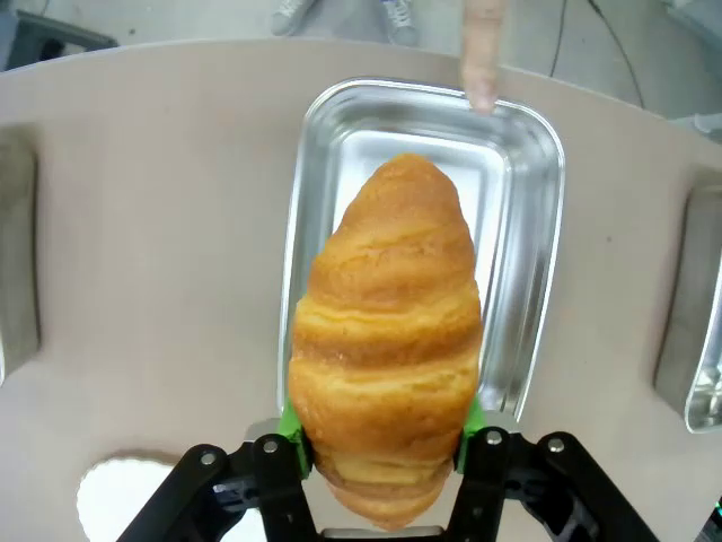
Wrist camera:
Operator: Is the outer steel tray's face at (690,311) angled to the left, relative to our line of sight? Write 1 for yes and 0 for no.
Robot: 1
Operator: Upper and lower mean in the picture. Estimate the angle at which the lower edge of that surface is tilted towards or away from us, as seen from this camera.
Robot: Towards by 7°.
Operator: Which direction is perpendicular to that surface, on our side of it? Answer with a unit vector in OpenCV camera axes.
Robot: (-0.99, -0.10, 0.14)
